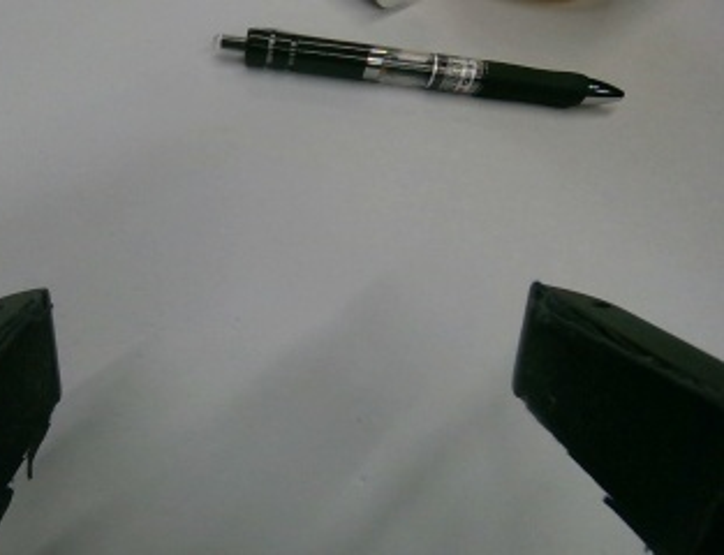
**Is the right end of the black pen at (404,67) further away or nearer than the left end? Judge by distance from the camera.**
Further away.

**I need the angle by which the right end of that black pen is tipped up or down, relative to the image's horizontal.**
Down by 8 deg.

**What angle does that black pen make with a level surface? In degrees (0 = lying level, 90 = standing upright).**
0 deg.

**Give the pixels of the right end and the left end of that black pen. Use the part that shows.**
(622,97) and (220,42)

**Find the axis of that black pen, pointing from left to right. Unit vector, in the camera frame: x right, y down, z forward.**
(0.96, 0.12, 0.27)

